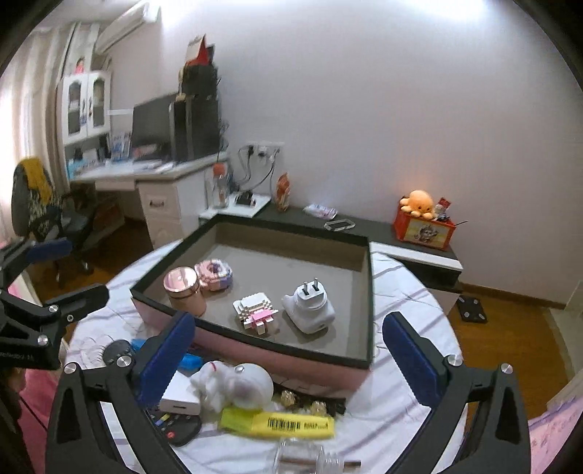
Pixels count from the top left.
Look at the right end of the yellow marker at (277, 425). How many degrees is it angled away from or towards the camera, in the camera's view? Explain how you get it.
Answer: Ends: right (334, 426); left (221, 417)
Axis, left to right (right, down, forward): (1.00, 0.09, 0.01)
Result: Away by 1°
